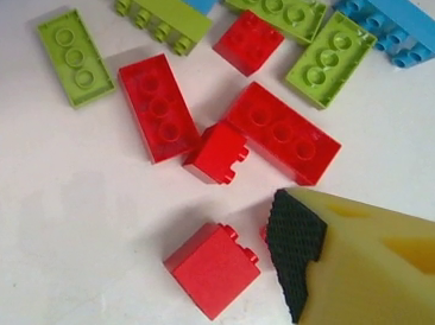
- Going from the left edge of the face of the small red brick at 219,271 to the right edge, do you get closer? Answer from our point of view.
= Nope.
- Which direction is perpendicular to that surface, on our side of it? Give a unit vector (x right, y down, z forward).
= [0.25, -0.06, -0.97]
